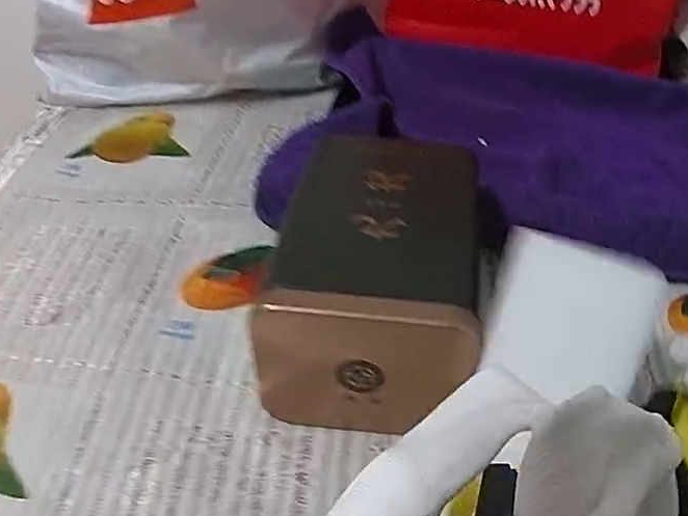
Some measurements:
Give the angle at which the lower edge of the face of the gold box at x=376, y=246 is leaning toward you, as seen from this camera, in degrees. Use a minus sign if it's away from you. 51
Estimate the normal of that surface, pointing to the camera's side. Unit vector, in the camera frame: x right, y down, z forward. (-0.01, -0.77, -0.64)
